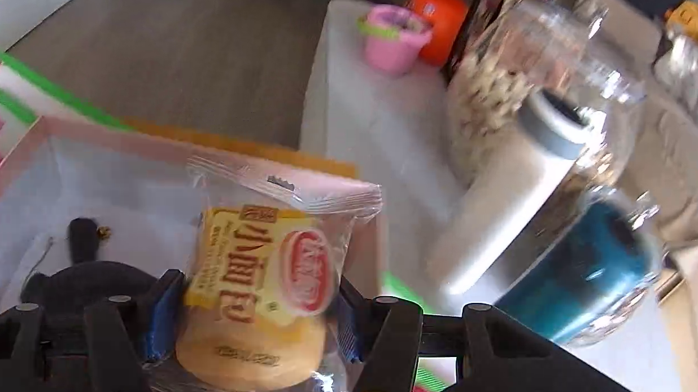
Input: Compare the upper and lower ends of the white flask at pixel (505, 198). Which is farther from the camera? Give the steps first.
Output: Ends: upper (568, 104); lower (433, 286)
Axis, lower to upper (right, down, forward): (0.30, -0.67, -0.68)
Result: The lower end
